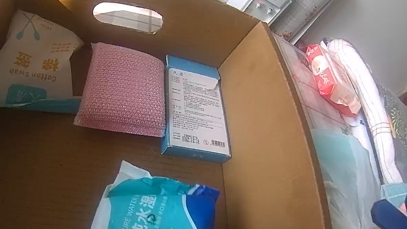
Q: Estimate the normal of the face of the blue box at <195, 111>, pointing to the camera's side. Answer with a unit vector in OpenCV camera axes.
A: x=0.45, y=-0.55, z=-0.70
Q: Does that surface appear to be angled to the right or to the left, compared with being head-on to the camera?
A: right
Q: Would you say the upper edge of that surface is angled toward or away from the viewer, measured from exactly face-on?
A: away
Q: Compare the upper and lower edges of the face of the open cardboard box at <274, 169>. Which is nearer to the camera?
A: lower
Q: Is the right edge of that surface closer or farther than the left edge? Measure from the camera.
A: closer
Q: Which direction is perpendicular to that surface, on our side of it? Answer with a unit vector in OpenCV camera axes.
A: x=-0.85, y=-0.26, z=-0.45
